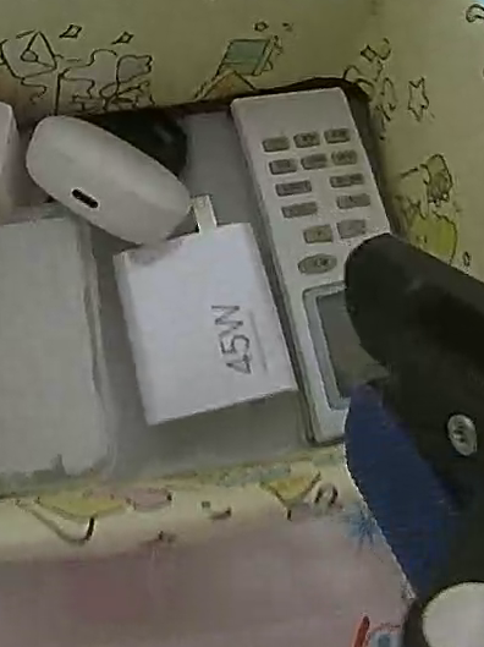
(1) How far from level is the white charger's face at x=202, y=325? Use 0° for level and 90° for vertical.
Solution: 8 degrees
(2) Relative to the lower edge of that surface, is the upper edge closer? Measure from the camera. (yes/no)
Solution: No
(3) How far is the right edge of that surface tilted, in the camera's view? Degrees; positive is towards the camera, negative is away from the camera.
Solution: -1
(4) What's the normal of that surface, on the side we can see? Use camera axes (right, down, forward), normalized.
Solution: [0.07, -0.29, -0.96]
